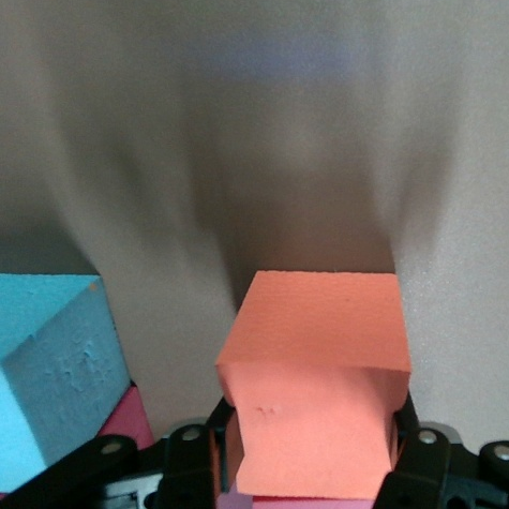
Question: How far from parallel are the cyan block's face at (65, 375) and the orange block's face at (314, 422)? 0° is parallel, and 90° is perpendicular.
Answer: 89°

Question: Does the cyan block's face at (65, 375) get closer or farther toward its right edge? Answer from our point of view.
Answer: farther

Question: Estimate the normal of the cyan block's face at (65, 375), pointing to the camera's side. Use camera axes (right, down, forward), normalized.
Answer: x=0.97, y=0.00, z=-0.23

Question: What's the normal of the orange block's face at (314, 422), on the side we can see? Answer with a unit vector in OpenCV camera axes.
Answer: x=-0.23, y=0.41, z=-0.88

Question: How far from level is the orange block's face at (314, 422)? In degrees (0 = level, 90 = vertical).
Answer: 1°

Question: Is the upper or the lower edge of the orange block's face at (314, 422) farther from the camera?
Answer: the lower edge

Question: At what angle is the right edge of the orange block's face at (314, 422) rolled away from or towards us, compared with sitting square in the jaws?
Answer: towards us by 2°

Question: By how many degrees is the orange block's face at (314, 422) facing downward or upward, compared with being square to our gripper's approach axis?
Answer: downward by 20°

